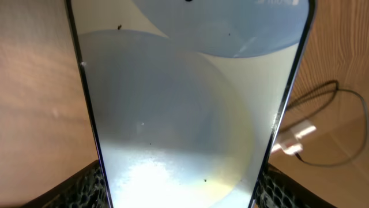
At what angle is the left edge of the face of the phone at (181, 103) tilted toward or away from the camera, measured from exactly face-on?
away by 3 deg
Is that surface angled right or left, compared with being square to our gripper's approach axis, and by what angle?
left by 2 deg
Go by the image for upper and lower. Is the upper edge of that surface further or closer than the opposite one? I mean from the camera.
closer
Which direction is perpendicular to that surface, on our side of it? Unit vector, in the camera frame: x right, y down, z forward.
[-0.04, 0.42, -0.91]
